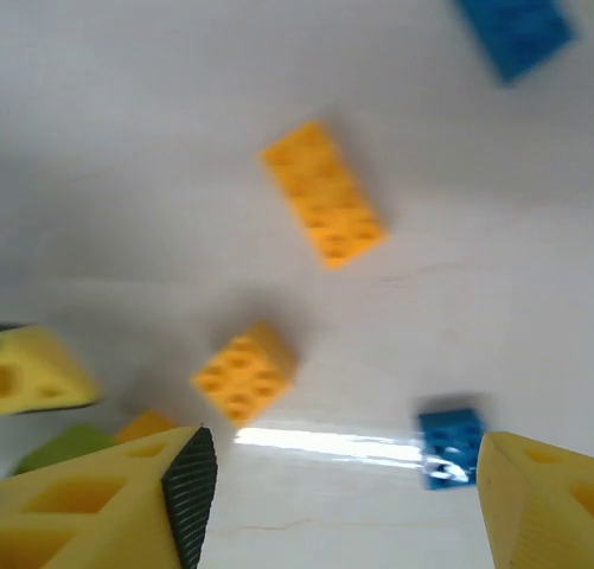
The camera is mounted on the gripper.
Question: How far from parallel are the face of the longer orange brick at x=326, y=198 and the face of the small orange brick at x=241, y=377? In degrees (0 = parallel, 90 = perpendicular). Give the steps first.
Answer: Normal (right, down, forward): x=-0.19, y=0.13, z=-0.97
Other normal: x=-0.11, y=0.07, z=-0.99
Result: 6 degrees

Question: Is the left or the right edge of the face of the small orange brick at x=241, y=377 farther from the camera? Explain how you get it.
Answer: Normal (right, down, forward): x=-0.11, y=0.07, z=-0.99
Result: left

